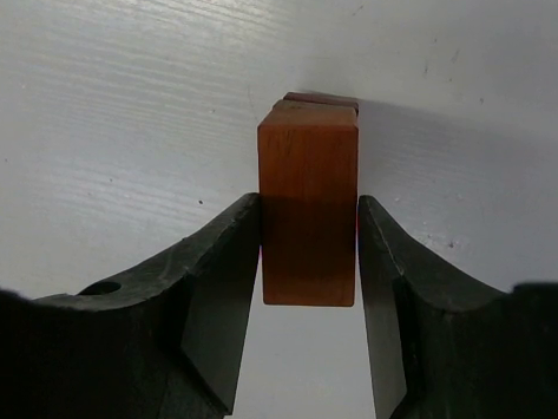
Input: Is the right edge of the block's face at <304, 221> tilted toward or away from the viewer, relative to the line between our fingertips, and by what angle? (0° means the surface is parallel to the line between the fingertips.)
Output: Toward the viewer by 1 degree
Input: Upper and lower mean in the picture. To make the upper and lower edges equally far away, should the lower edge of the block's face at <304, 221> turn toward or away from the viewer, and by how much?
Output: Turn it toward the viewer by 21 degrees
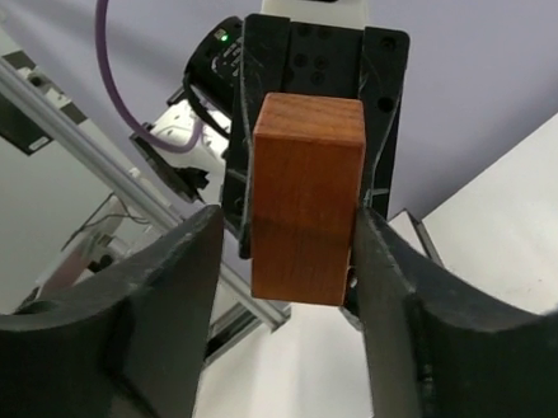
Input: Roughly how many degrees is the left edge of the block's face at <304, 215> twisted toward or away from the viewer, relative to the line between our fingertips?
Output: Away from the viewer by 5 degrees
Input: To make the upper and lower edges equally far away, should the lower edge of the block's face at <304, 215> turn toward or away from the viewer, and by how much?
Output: Turn it toward the viewer by 35 degrees
